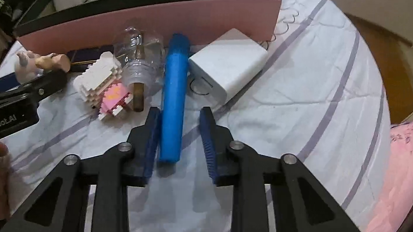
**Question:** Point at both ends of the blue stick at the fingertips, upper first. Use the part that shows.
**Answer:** (180, 34) and (169, 162)

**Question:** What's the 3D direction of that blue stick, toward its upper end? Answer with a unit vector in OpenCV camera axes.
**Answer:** (0.01, -0.96, 0.29)

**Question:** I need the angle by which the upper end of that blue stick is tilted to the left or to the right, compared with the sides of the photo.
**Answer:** right by 5°

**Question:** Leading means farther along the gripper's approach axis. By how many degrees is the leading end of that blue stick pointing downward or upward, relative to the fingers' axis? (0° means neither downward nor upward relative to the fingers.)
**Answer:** up by 43°

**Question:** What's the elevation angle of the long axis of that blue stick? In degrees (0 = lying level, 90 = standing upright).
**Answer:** 5°

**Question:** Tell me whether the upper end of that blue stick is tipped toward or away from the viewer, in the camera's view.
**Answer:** away

